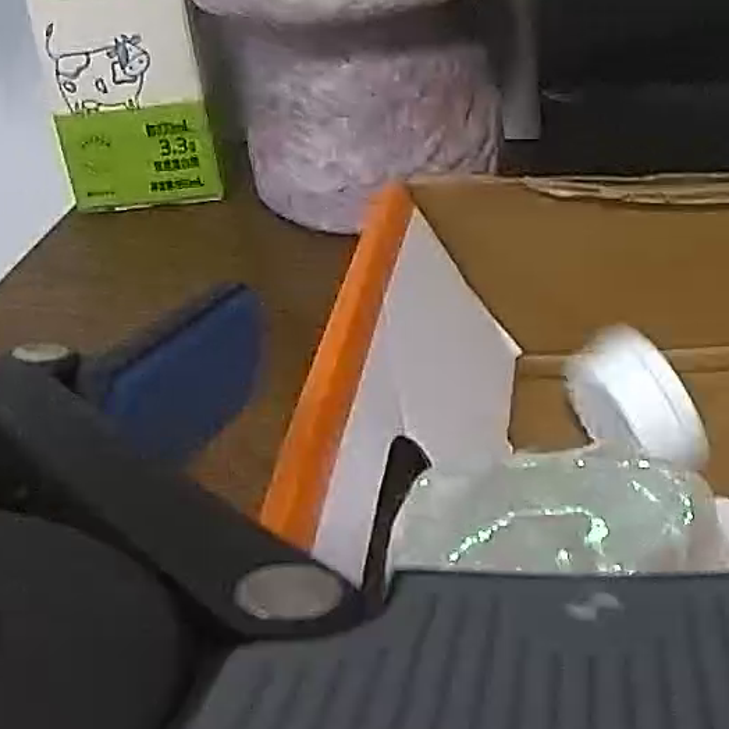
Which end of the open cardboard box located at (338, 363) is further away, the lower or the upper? upper
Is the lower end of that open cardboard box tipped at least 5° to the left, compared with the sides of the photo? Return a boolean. true
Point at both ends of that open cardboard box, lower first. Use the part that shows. (280, 541) and (400, 184)
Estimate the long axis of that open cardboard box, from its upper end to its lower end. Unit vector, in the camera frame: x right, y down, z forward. x=-0.19, y=0.62, z=-0.76
